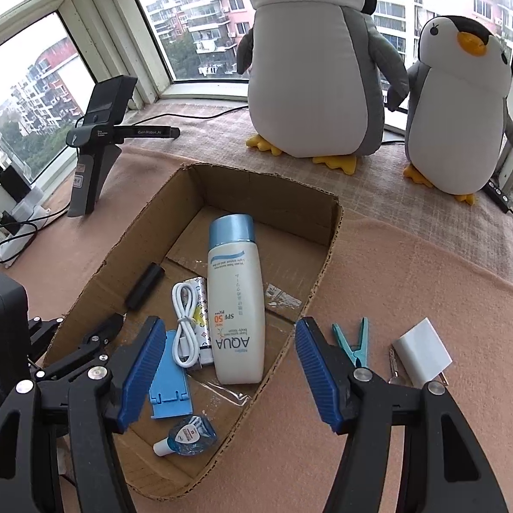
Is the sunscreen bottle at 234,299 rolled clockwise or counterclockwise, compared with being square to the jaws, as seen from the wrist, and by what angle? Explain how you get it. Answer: Ends: upper 230,213; lower 237,385
Axis, lower to upper (right, down, forward): [-0.08, -0.92, 0.37]
Fingers: [-0.10, -0.27, 0.96]
Result: 3° CCW
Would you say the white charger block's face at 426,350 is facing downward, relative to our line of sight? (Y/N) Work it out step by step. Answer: Normal (right, down, forward): [-0.17, -0.49, -0.85]
Result: N
